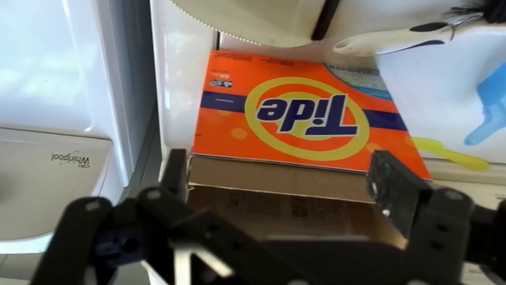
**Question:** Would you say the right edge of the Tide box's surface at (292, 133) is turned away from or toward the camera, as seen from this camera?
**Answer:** Away from the camera.

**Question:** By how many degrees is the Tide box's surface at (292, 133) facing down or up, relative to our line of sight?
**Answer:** Up by 47°.

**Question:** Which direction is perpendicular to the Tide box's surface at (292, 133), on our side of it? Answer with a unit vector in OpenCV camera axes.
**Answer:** x=0.15, y=-0.69, z=-0.71

